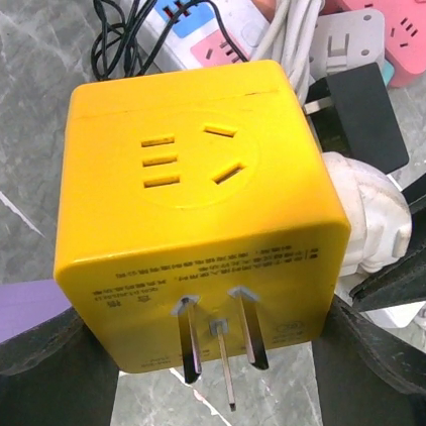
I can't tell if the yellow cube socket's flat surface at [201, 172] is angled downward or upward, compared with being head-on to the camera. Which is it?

Upward

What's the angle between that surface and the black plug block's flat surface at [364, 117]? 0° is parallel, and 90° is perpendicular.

38°

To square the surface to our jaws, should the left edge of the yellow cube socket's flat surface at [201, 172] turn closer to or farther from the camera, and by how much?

0°

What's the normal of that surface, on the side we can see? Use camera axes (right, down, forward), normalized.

(-0.04, -0.63, -0.77)

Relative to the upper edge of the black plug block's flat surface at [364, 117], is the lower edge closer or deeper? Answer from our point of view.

Closer

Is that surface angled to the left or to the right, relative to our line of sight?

To the right

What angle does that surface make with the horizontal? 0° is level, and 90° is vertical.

7°

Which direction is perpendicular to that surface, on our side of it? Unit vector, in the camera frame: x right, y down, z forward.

(0.27, -0.09, -0.96)

